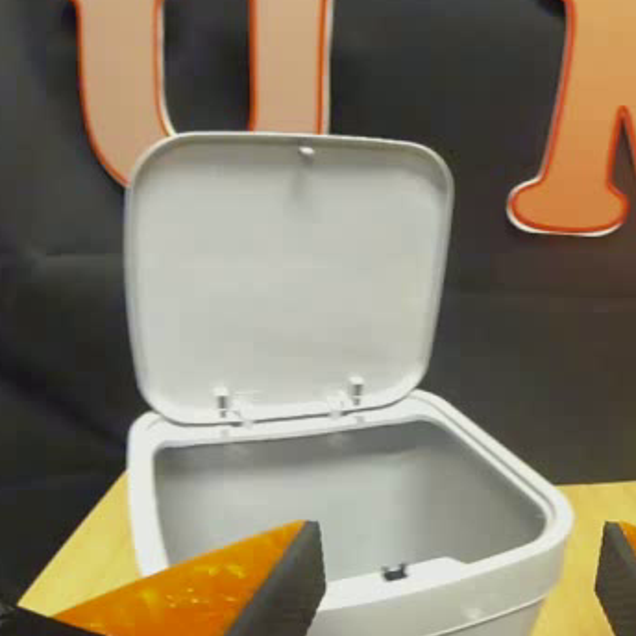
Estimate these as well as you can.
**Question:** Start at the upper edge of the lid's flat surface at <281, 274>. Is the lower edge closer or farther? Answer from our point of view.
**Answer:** Farther.

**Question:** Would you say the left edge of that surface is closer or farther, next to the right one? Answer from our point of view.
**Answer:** Closer.

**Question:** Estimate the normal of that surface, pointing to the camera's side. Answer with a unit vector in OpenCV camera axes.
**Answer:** x=0.31, y=0.42, z=-0.85

